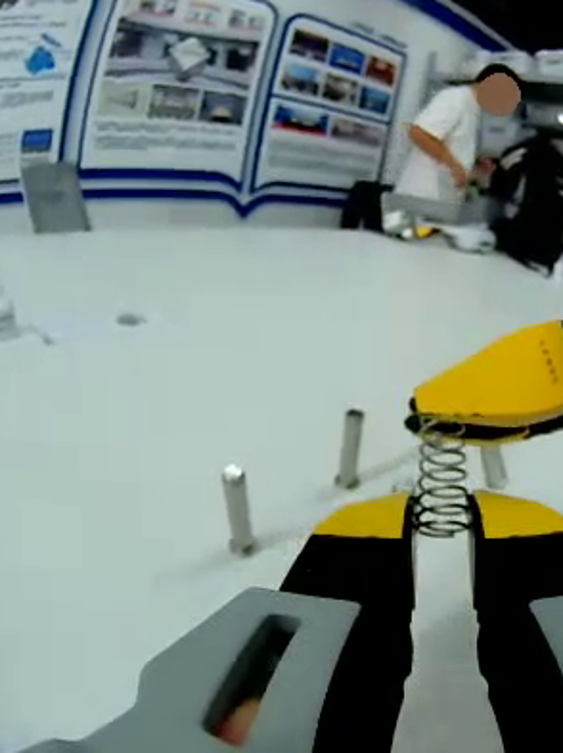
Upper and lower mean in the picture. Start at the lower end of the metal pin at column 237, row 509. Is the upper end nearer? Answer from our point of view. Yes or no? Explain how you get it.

Ends: upper column 233, row 464; lower column 243, row 554
Axis, lower to upper (right, down, forward): (0.06, -0.89, -0.46)
Result: yes

